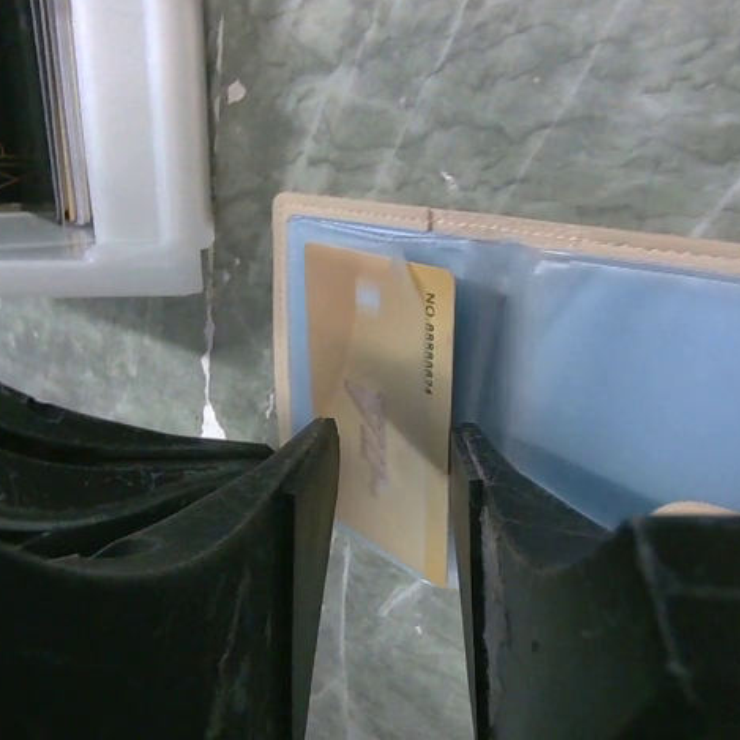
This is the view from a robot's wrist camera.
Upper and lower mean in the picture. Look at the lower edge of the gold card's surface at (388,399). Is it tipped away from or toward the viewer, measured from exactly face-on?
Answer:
Away from the viewer.
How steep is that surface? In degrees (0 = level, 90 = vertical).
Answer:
3°.
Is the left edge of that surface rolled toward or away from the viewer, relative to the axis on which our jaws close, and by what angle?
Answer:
38° away from the viewer.
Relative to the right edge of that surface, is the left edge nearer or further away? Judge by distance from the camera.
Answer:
Further away.
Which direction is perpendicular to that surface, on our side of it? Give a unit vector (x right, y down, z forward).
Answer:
(-0.67, 0.26, -0.69)
